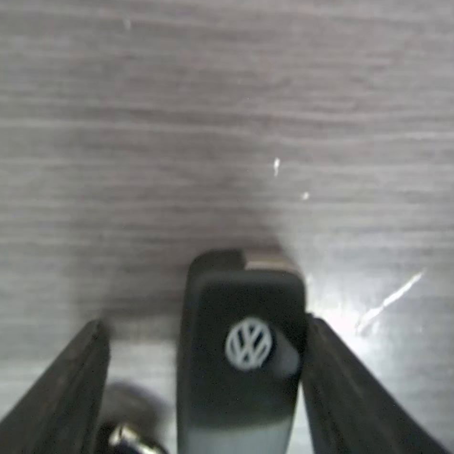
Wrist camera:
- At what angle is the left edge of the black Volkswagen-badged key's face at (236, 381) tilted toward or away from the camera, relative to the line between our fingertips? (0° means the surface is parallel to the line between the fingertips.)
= 1 deg away from the camera
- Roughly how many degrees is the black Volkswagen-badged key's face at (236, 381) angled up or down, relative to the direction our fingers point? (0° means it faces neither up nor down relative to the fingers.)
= 20 deg up
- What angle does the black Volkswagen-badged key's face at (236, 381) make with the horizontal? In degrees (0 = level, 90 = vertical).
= 6 deg
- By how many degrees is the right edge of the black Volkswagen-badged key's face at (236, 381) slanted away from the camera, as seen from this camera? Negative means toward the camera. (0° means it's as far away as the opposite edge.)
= 6
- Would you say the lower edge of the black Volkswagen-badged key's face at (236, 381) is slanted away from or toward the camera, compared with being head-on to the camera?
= away from the camera
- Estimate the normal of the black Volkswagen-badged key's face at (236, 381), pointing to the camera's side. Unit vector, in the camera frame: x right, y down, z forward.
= [0.07, 0.30, -0.95]
